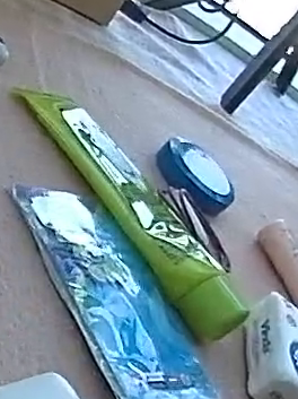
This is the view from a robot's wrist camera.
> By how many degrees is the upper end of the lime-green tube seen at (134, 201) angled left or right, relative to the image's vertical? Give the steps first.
Ends: upper (28, 78); lower (231, 332)
Result: 39° left
